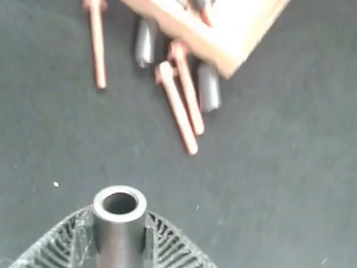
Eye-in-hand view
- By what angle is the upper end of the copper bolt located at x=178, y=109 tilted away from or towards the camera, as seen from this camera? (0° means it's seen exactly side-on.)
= 2 degrees towards the camera
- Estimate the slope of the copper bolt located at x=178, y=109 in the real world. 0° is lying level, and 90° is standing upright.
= 11 degrees
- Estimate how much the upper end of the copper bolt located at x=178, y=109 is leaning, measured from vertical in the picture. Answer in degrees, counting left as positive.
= 21
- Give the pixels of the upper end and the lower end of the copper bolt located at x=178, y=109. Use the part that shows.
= x=160, y=63 and x=195, y=153
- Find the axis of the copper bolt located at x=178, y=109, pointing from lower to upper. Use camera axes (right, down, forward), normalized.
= (-0.37, -0.93, -0.10)
